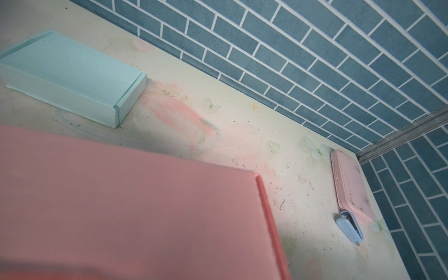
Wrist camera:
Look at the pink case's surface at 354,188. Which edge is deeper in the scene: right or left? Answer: Right
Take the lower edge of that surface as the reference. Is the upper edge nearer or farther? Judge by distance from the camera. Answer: Farther
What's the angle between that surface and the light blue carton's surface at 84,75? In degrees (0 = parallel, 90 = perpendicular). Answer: 2°
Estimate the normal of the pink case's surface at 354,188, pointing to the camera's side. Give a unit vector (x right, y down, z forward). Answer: [0.38, -0.58, -0.72]
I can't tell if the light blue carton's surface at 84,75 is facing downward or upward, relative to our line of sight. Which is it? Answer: Up
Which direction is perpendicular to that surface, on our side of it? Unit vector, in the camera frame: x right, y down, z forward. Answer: [0.40, -0.56, -0.72]
